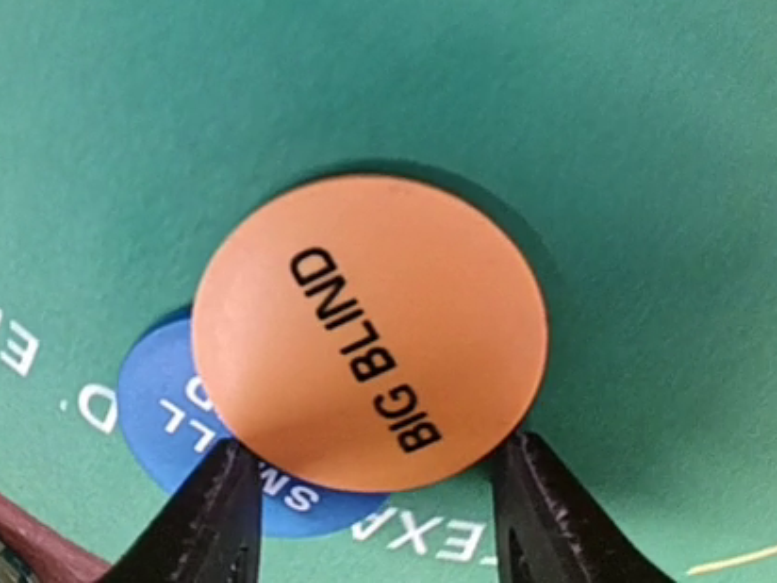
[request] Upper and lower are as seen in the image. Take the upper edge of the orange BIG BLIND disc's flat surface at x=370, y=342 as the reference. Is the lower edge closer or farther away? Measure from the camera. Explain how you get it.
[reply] Normal (right, down, forward): x=-0.06, y=0.37, z=-0.93
Result: farther away
